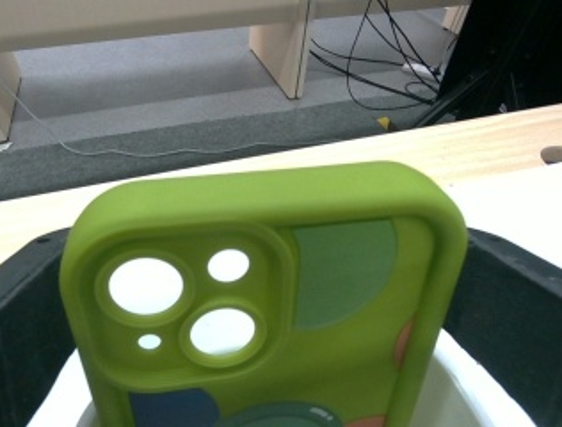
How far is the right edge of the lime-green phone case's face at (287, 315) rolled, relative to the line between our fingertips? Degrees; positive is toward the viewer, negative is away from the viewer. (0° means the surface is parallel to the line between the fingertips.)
-5
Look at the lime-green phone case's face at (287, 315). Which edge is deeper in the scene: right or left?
right
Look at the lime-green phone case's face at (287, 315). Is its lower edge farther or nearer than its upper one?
farther
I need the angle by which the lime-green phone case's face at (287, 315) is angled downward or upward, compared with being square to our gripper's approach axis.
9 degrees down
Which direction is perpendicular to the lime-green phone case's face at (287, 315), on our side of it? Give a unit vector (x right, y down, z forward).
x=0.21, y=0.44, z=-0.87
